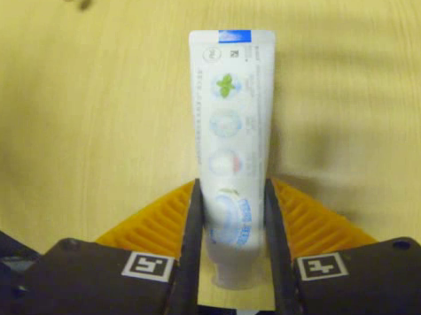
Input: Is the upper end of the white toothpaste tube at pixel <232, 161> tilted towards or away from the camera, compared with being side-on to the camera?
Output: towards the camera
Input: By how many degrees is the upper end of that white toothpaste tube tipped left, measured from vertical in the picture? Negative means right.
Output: 0
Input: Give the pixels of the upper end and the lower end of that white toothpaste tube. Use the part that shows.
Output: <232, 30> and <234, 287>
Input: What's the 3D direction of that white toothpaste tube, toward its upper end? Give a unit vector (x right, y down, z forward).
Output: x=-0.02, y=-0.94, z=-0.35
